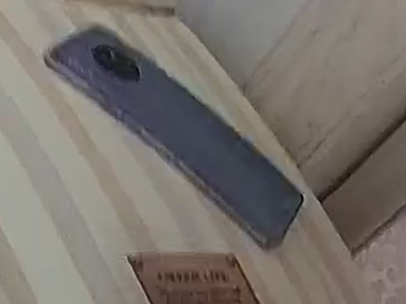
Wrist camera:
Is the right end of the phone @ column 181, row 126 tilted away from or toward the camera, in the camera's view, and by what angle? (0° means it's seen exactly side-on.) 5° toward the camera.
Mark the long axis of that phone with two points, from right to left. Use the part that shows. column 289, row 233 and column 63, row 31
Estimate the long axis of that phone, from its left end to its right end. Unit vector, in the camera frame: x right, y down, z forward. (0.74, 0.67, -0.04)
